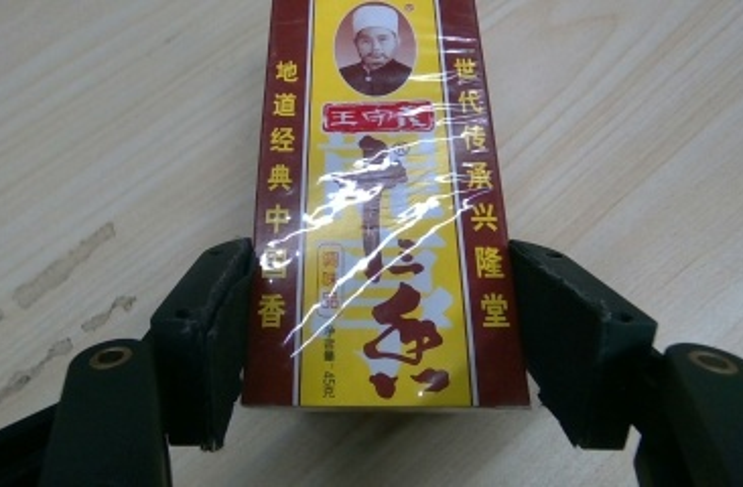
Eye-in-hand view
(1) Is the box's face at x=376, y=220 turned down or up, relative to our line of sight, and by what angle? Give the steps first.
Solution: Normal (right, down, forward): x=0.03, y=-0.34, z=-0.94
Result: up by 23 degrees
